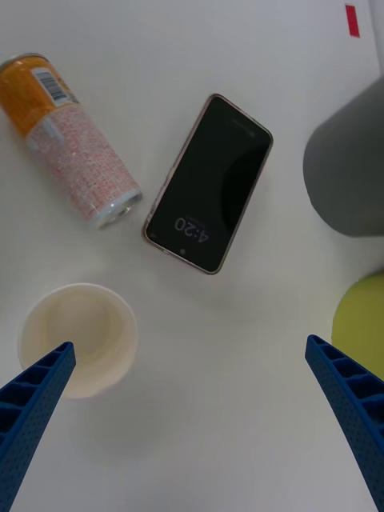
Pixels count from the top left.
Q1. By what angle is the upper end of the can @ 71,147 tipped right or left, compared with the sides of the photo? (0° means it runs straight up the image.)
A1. left by 35 deg

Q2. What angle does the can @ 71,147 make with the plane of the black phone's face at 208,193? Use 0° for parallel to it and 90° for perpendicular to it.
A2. 0 deg

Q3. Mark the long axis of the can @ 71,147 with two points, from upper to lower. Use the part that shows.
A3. 10,58 and 119,217

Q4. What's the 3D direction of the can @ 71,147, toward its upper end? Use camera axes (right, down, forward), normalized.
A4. (-0.55, -0.82, -0.14)

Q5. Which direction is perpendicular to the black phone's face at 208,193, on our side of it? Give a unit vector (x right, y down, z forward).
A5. (0.36, -0.09, -0.93)

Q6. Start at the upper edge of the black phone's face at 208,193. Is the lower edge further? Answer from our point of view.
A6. no

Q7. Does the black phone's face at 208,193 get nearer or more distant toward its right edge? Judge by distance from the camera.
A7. more distant

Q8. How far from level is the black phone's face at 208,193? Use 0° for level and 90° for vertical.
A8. 0 deg

